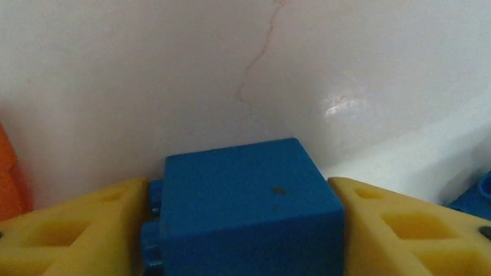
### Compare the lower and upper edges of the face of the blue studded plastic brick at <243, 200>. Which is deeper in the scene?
Upper

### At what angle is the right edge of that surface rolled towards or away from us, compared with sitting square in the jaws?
3° towards

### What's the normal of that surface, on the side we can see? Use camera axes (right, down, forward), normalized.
(-0.06, -0.87, -0.49)

